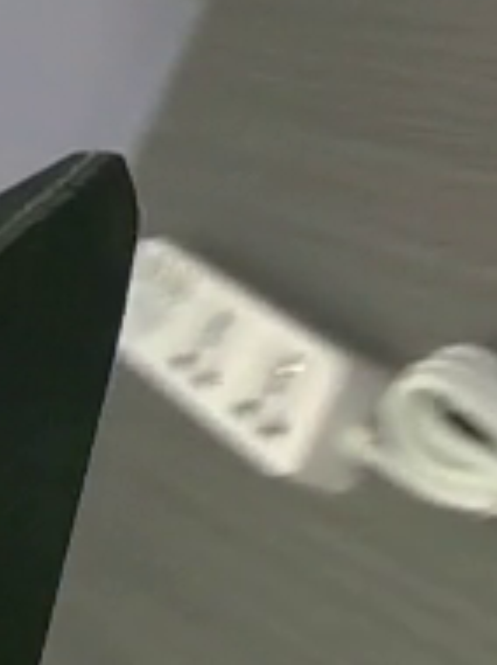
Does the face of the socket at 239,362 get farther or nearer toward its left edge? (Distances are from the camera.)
farther
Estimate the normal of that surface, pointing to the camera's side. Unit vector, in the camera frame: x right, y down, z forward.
(-0.73, -0.27, -0.63)
